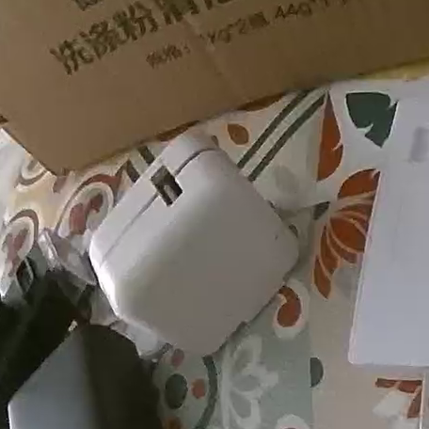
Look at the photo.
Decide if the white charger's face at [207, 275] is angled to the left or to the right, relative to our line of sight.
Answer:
Right
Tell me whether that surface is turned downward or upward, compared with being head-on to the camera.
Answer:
Down
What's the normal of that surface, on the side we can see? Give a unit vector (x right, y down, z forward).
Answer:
(0.41, 0.53, -0.74)
